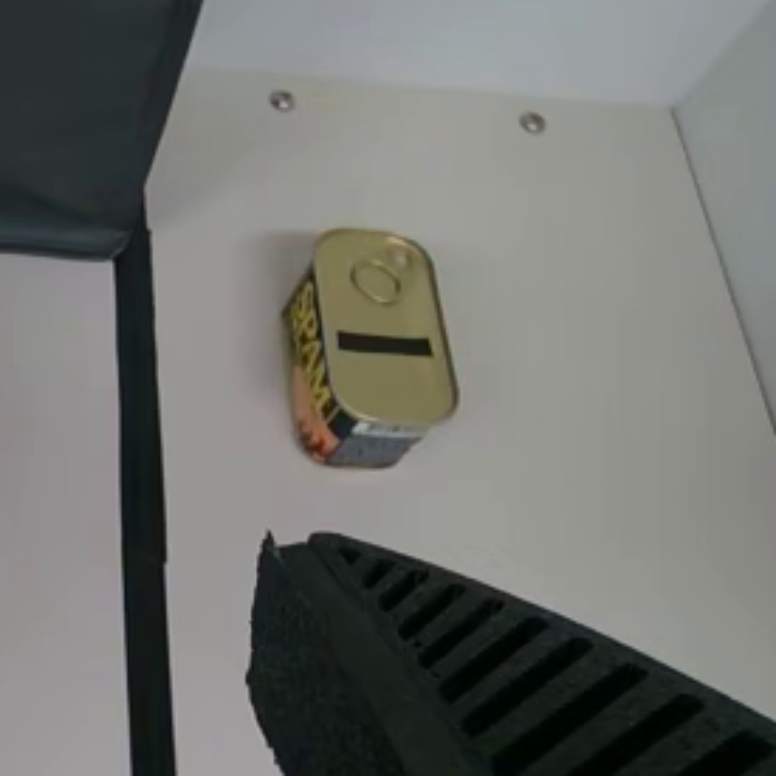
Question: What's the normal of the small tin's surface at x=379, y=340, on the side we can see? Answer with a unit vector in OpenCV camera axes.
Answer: x=0.36, y=-0.52, z=-0.78

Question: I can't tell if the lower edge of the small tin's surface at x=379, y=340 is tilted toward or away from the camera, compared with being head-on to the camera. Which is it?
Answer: Toward

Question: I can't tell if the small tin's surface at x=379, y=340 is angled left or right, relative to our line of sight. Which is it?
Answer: Right

